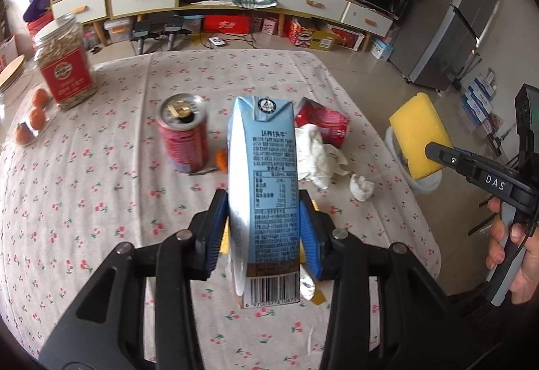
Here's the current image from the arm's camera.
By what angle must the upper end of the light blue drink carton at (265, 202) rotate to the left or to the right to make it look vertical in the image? turn it right by 1 deg
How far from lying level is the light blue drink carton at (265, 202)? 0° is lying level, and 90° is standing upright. 17 deg
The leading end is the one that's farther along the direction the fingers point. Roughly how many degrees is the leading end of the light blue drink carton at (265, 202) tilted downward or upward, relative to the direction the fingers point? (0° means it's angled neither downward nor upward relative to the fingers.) up by 56 deg
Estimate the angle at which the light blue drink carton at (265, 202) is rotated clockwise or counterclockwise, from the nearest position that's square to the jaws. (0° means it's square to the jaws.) CCW by 1 deg
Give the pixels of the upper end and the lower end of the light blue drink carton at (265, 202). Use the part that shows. (263, 96) and (267, 307)
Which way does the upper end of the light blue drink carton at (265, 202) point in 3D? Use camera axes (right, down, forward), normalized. x=-0.03, y=-0.99, z=0.12
